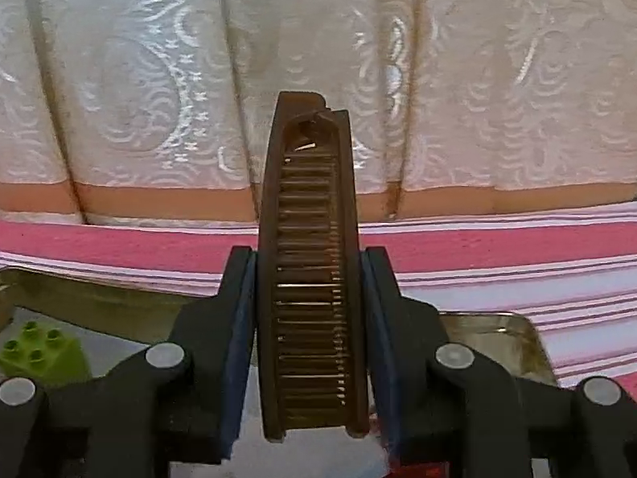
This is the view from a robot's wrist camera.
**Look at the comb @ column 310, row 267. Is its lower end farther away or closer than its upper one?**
closer

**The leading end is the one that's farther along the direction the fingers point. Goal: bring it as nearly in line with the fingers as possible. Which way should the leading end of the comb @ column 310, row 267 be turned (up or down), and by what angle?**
turn it 35 degrees down

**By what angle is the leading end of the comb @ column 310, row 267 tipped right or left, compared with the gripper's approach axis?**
1 degree right

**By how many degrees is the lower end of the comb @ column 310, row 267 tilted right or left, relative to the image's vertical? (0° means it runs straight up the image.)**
0 degrees

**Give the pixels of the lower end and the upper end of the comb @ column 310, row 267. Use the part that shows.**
column 310, row 441 and column 310, row 92

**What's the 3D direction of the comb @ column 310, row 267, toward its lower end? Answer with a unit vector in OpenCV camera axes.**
(0.01, 0.89, -0.46)

